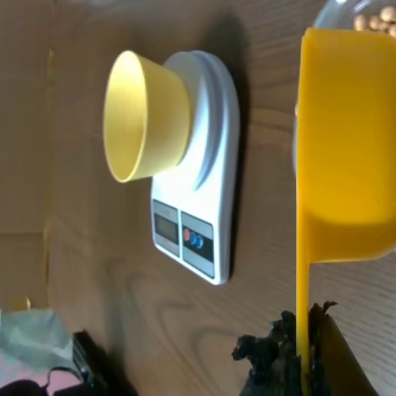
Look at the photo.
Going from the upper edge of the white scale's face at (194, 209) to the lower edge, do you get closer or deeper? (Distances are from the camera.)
deeper

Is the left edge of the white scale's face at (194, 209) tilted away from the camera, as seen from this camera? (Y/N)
Y

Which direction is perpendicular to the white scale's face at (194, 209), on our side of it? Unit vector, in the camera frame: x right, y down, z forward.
(-0.88, 0.11, -0.47)

